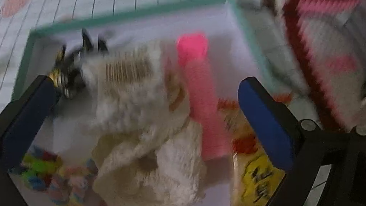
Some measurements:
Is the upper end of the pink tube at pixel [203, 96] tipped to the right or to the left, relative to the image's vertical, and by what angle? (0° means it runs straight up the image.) 17 degrees left
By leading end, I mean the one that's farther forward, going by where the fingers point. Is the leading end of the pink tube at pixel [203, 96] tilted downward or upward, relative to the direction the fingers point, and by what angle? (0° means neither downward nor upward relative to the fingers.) 28 degrees up
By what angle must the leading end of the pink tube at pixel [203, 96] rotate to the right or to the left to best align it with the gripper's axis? turn it 9 degrees right
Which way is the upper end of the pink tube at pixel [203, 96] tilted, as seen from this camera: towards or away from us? away
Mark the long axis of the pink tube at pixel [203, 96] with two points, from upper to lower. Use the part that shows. [183, 35] and [221, 157]
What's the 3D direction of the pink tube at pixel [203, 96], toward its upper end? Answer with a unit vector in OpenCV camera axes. [-0.24, -0.90, 0.36]
